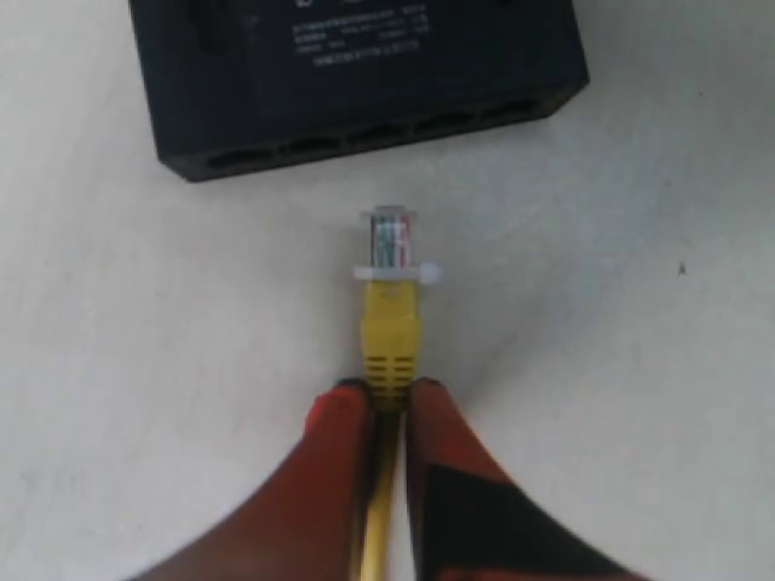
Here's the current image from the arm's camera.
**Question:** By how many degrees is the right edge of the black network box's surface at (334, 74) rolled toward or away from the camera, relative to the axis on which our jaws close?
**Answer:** away by 2°

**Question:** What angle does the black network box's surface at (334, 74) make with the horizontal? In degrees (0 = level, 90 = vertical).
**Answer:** 3°

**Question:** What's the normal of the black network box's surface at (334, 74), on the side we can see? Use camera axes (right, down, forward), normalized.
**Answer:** [0.05, 0.02, -1.00]

